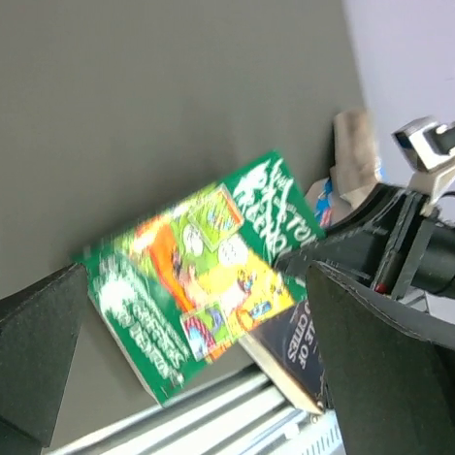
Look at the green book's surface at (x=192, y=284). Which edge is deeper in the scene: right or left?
right
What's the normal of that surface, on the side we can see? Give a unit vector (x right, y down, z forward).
[0.38, 0.00, -0.92]
